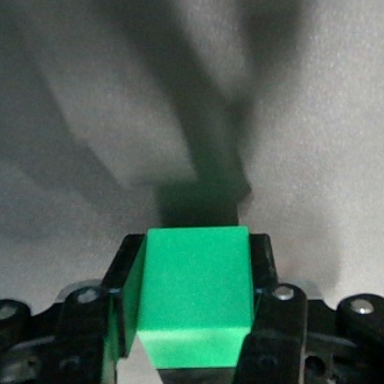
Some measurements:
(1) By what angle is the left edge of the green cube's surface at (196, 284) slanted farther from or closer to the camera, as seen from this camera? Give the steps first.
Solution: Normal (right, down, forward): (-0.12, -0.60, -0.79)
Result: 7 deg farther
